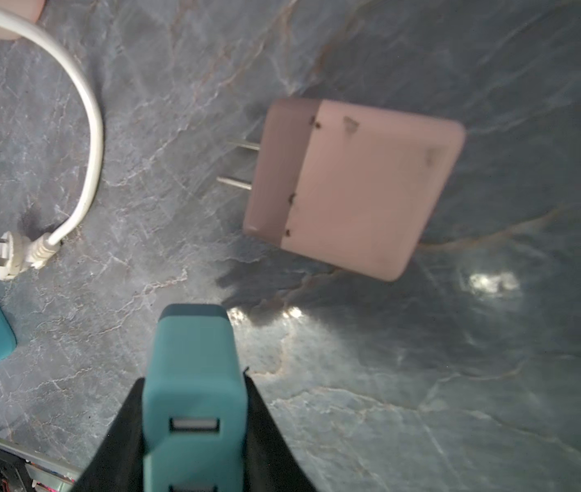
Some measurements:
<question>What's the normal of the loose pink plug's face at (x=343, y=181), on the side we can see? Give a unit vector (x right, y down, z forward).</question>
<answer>(-0.16, 0.27, -0.95)</answer>
